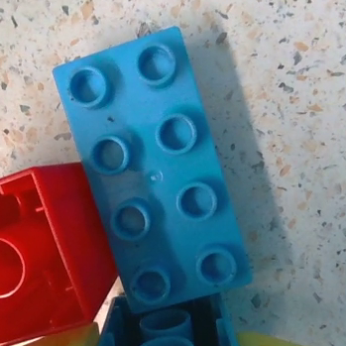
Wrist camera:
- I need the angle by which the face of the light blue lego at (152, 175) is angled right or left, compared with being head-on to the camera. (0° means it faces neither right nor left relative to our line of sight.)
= Left by 5°.
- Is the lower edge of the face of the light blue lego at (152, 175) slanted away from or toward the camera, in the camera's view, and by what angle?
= Away from the camera by 2°.
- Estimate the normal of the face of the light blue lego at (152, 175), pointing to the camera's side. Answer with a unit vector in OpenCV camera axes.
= x=-0.04, y=0.03, z=-1.00
